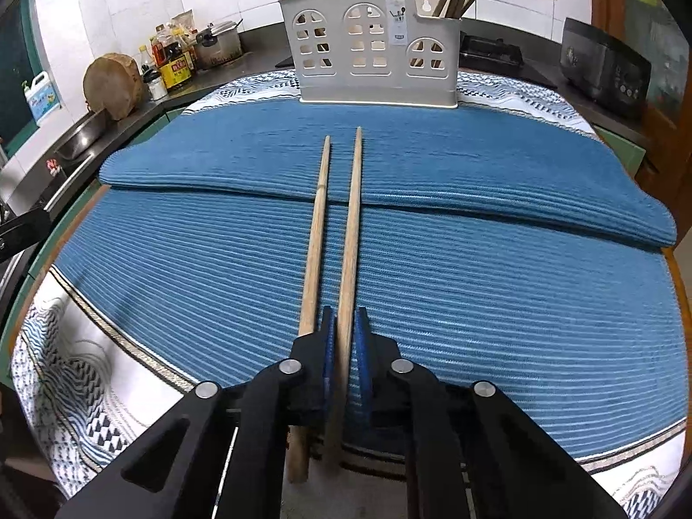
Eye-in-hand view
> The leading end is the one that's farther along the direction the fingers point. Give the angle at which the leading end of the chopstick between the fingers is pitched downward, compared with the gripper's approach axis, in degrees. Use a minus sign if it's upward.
-40
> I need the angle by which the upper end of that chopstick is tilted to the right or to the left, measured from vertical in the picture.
5° right
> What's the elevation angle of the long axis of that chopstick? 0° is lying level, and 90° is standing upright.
1°
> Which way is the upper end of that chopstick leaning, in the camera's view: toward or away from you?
away
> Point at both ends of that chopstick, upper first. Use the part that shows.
(359, 127) and (330, 471)
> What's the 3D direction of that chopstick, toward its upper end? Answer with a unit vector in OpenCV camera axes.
x=0.08, y=-0.84, z=0.53
